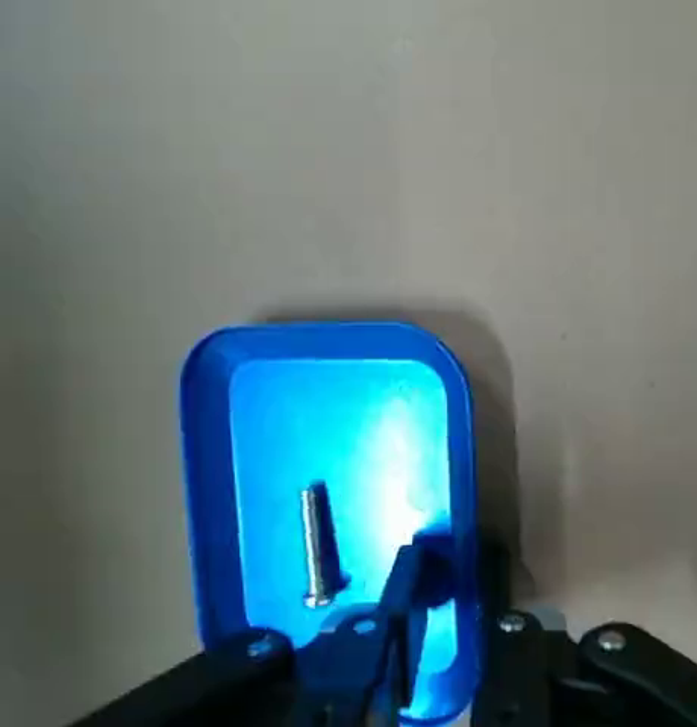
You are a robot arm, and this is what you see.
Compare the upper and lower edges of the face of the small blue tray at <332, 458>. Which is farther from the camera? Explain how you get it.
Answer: Normal (right, down, forward): [-0.44, 0.08, -0.90]
Result: Lower
